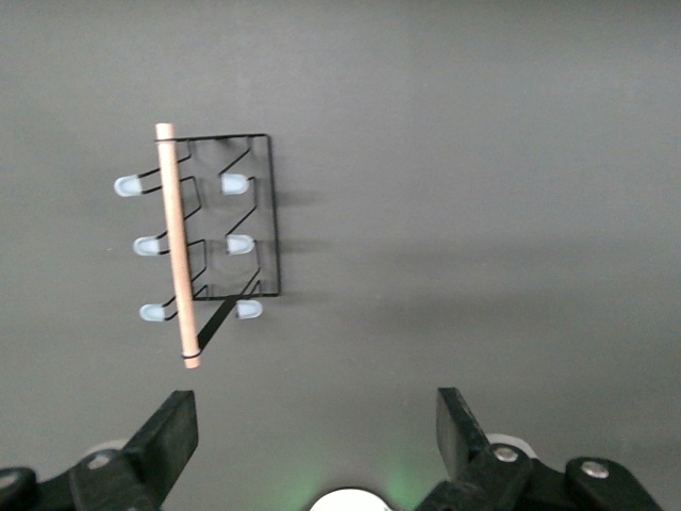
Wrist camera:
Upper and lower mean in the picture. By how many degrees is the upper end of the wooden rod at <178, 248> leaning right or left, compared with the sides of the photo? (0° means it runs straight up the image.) 7 degrees left.
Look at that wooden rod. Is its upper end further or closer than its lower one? Closer.
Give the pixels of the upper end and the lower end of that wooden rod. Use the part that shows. <164, 123> and <192, 368>
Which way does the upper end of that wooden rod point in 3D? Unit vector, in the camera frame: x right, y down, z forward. [-0.01, -0.97, -0.25]
